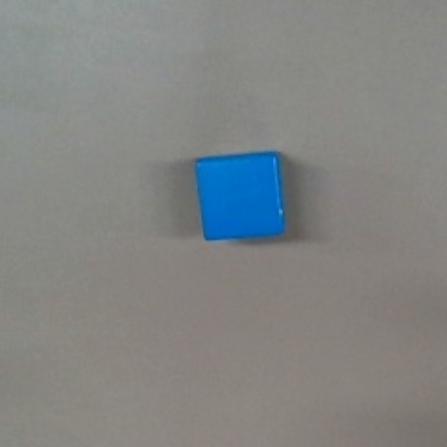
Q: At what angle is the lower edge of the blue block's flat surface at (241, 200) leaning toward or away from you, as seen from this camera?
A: away from me by 6°
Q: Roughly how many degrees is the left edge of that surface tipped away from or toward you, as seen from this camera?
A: away from me by 5°
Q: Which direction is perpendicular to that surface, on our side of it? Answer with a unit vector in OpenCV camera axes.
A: (-0.11, 0.13, -0.99)
